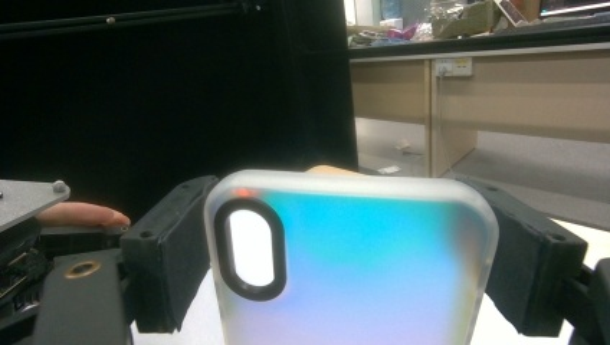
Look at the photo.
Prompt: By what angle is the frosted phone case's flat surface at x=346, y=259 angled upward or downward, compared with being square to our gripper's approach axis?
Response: down by 1 deg

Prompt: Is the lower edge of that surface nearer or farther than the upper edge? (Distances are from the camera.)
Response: farther

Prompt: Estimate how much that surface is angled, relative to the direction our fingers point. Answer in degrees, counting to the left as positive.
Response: 5

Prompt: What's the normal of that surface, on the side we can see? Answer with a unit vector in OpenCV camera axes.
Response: x=-0.09, y=0.32, z=-0.94

